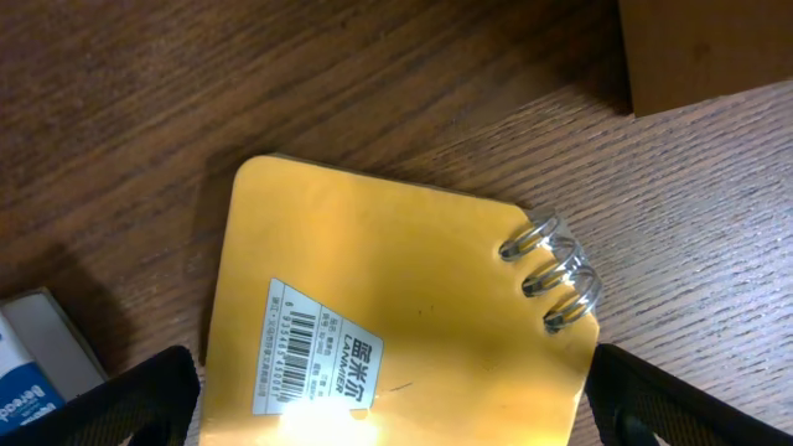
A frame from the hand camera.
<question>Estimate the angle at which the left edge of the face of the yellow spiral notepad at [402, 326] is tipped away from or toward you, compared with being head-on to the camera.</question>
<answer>3° away from me</answer>
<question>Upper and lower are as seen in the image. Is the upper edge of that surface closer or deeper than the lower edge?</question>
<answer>closer</answer>
